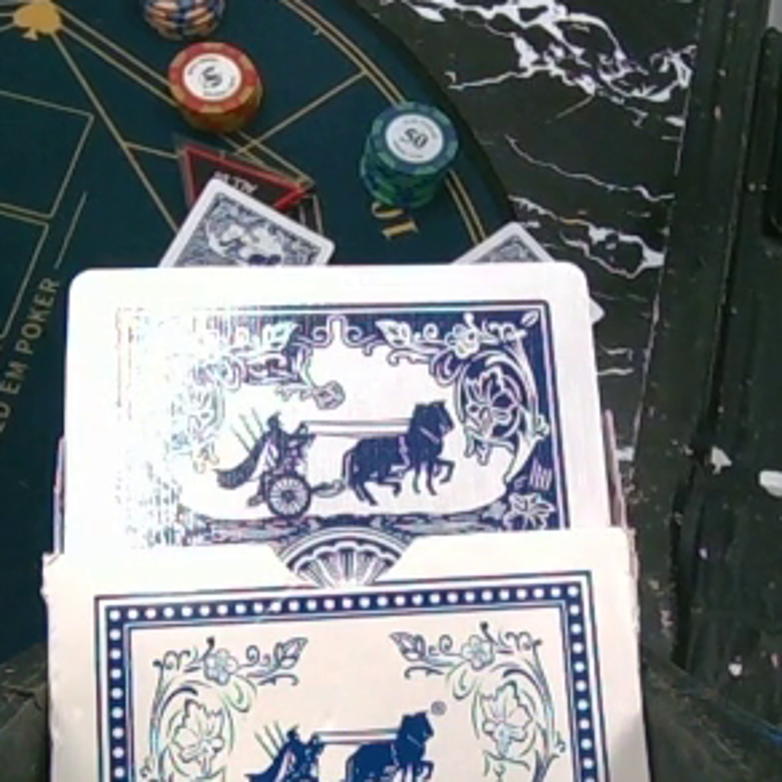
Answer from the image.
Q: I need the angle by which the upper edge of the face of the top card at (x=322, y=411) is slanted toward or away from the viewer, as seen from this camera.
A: away from the viewer by 22 degrees
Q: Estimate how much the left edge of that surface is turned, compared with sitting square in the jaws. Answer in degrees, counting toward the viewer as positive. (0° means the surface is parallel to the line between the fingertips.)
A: 3
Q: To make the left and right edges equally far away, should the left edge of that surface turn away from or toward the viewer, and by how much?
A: turn it away from the viewer by 1 degree
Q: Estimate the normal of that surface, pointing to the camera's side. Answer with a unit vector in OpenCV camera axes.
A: x=0.07, y=-0.39, z=-0.92
